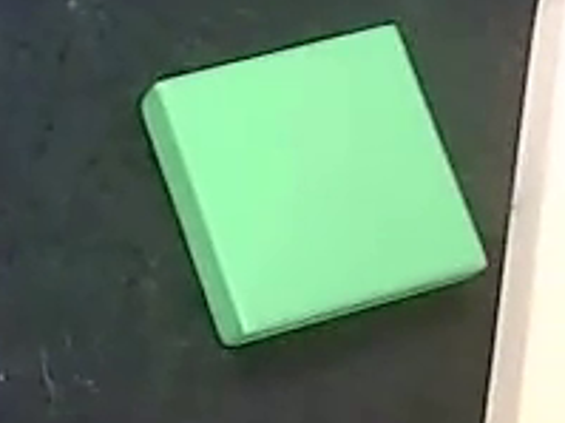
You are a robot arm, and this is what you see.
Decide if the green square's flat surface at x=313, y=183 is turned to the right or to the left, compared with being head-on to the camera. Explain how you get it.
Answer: Normal (right, down, forward): (0.36, -0.28, -0.89)
Result: right
